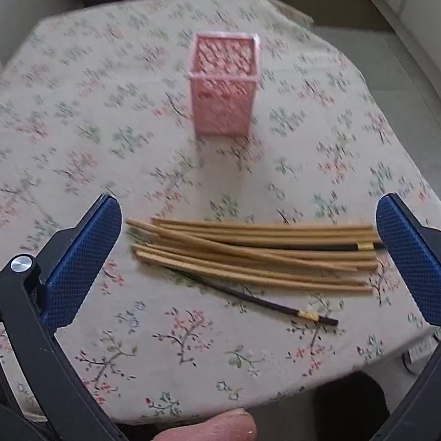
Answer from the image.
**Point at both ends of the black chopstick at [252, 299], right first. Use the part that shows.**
[338, 323] and [168, 266]

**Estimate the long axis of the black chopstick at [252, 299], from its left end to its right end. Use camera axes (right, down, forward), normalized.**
[0.92, 0.35, -0.16]

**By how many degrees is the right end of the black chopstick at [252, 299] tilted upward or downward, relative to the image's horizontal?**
18 degrees down

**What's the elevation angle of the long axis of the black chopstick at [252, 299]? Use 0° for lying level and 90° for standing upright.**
3 degrees

